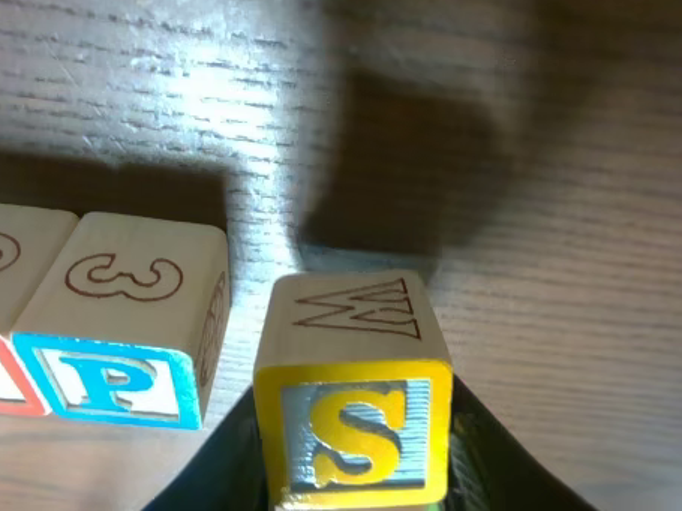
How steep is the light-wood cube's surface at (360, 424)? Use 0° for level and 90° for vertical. 26°.
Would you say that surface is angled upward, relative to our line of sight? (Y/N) N
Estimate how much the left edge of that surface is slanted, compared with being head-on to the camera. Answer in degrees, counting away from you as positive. -5
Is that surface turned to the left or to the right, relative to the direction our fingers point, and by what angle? To the right by 2°.
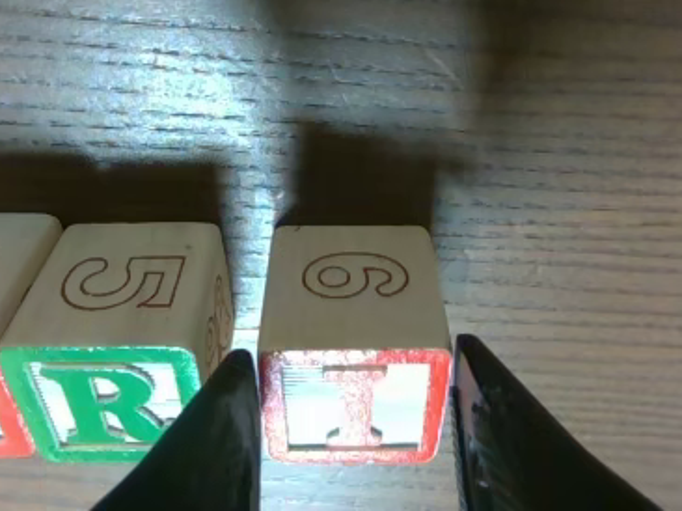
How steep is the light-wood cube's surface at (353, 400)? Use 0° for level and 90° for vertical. 3°.
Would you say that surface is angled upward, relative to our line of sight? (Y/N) N
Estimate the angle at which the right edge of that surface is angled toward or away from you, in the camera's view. Away from me by 3°.
